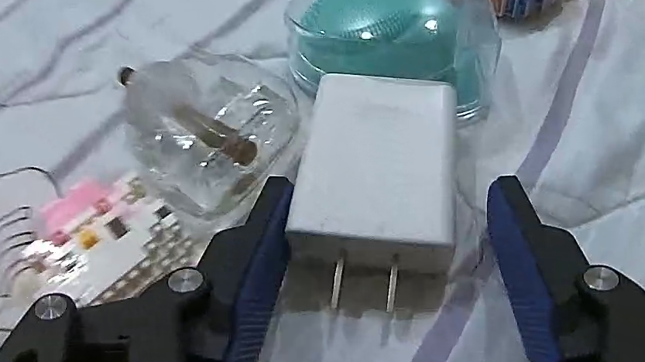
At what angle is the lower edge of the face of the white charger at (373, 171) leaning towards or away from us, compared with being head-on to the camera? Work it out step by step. Normal (right, down, forward): [-0.12, -0.51, -0.85]
Result: 32° towards us
